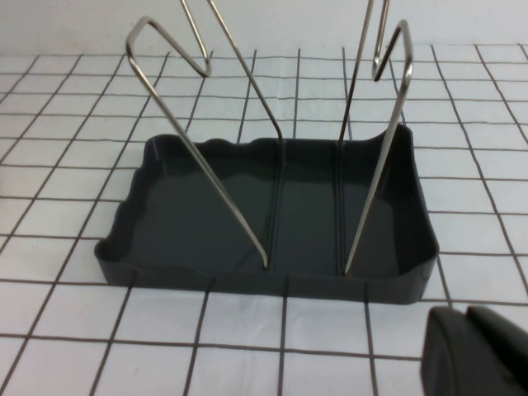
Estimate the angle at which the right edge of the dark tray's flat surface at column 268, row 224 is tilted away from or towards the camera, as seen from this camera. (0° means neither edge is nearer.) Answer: 1 degree away
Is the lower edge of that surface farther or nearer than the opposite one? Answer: nearer
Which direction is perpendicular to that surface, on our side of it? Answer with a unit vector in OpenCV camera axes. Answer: x=0.01, y=-0.74, z=-0.67
